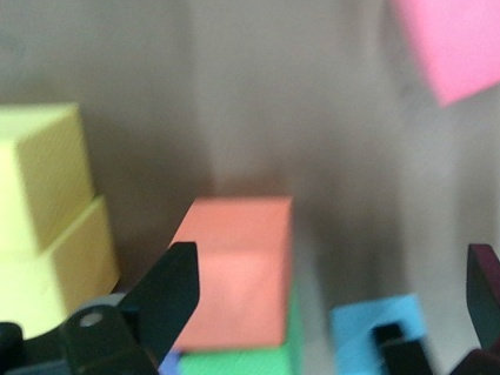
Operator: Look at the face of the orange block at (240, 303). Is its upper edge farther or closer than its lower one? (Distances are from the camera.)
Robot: closer
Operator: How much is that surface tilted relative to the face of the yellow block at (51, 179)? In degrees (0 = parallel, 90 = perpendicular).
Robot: 85°
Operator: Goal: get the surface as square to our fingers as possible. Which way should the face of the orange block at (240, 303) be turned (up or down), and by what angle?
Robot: turn it up by 2°
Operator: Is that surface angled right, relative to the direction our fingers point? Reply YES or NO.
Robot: YES
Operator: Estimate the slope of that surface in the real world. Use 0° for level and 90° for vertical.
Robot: 9°
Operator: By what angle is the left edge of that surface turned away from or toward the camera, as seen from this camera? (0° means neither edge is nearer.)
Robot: away from the camera by 5°
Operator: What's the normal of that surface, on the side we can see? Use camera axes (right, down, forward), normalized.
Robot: x=-0.08, y=0.31, z=-0.95
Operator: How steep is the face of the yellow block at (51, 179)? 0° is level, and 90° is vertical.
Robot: 89°
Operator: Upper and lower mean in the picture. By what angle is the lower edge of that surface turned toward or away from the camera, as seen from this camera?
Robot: 0°
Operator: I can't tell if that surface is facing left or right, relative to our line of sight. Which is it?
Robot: right
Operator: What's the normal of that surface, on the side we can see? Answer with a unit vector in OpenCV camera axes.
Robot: x=0.98, y=-0.03, z=-0.19
